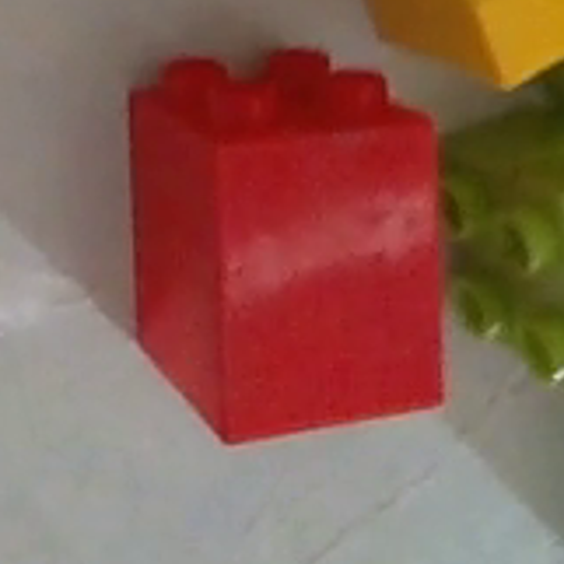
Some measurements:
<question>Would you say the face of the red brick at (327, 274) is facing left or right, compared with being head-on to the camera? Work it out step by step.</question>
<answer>Normal (right, down, forward): [0.39, 0.33, -0.86]
Result: Right</answer>
